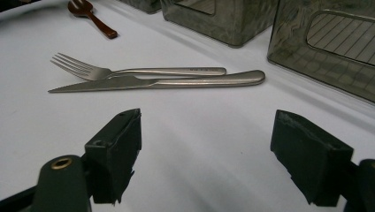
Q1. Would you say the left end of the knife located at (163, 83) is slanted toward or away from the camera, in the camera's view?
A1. Away.

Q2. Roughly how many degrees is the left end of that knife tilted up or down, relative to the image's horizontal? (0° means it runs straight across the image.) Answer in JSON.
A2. {"direction": "down", "degrees": 2}

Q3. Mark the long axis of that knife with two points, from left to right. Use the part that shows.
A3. (48, 87) and (264, 79)

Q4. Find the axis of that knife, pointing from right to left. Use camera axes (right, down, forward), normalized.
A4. [-0.99, 0.02, 0.14]

